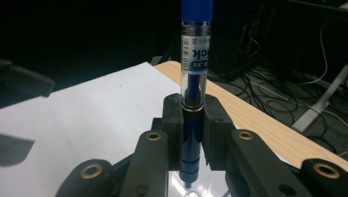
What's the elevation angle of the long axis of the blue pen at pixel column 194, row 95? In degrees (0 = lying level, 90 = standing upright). 73 deg
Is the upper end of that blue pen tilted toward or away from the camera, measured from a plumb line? Away
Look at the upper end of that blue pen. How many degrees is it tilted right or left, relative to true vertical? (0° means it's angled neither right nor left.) Left by 6 deg
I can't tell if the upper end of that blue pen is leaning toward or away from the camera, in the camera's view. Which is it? Toward
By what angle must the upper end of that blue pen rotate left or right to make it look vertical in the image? Turn it left by 2 deg
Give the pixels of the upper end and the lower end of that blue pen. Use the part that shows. column 197, row 0 and column 190, row 188
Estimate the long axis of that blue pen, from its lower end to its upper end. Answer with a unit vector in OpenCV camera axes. x=-0.01, y=-0.93, z=-0.38
